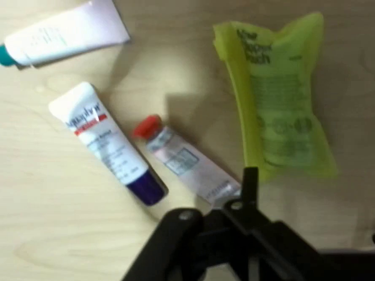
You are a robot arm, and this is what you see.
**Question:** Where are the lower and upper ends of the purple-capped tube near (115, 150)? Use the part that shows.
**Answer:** (159, 201) and (64, 92)

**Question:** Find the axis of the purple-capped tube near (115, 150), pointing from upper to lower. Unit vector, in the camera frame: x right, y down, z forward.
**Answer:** (0.59, 0.80, 0.11)

